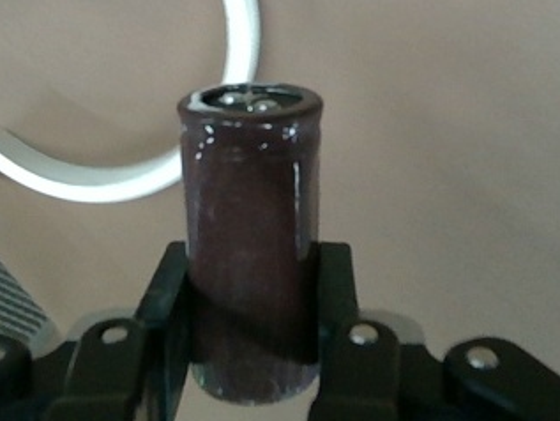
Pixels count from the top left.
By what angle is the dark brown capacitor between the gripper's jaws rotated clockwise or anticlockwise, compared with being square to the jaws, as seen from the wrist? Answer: 0°
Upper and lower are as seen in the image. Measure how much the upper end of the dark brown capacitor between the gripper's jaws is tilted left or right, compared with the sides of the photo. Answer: 2° left
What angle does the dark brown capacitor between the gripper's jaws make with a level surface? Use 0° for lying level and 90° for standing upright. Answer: 3°
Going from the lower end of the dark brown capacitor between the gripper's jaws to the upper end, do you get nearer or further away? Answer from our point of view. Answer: Nearer
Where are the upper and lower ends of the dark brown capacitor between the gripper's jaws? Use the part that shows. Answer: [246, 85] and [257, 403]
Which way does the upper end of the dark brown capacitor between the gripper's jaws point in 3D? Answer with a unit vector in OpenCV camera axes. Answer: [-0.03, -0.92, -0.39]
